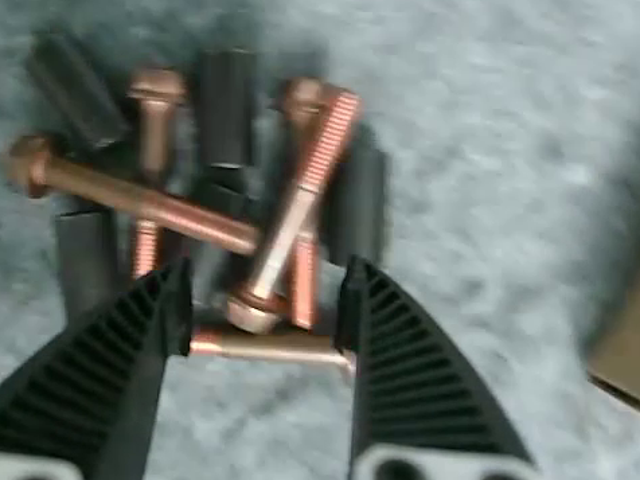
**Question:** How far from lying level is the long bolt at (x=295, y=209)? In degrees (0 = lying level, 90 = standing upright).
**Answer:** 6°.

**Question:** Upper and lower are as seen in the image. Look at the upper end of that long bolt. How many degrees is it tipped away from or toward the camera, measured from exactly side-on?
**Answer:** Toward by 6°.

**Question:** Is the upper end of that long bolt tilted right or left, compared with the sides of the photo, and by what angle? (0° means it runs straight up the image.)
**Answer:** Right by 25°.

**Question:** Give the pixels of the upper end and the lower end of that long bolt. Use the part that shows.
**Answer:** (x=351, y=92) and (x=239, y=328)

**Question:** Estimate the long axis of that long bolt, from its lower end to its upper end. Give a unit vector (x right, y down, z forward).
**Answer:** x=0.43, y=-0.89, z=-0.13

